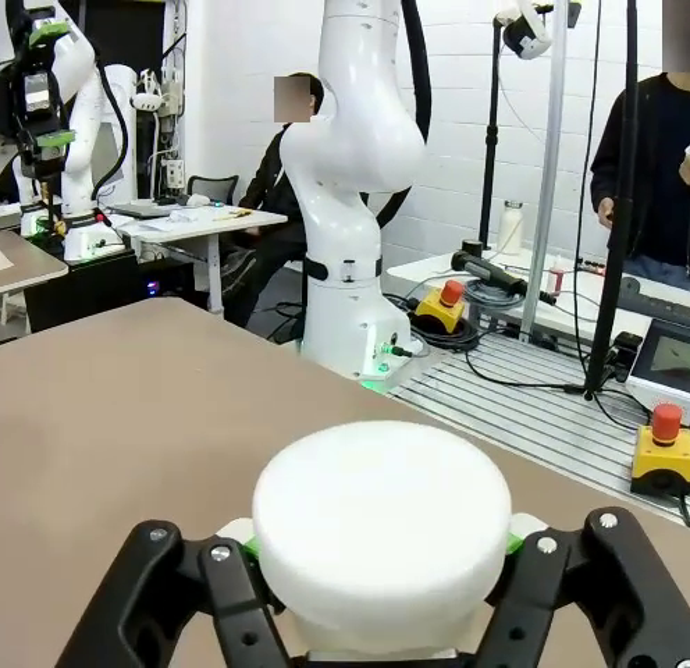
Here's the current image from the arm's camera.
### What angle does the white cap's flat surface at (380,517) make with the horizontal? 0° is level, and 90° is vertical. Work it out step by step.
Normal (right, down, forward): x=-0.07, y=-0.89, z=-0.45
Up: x=0.00, y=-0.92, z=-0.40
Result: 5°

